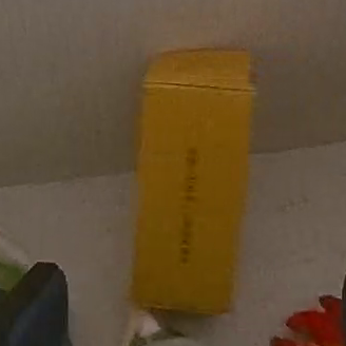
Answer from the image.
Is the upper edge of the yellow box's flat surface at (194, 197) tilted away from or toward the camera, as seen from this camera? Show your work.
Normal (right, down, forward): [-0.01, 0.38, -0.92]
Result: Toward the camera
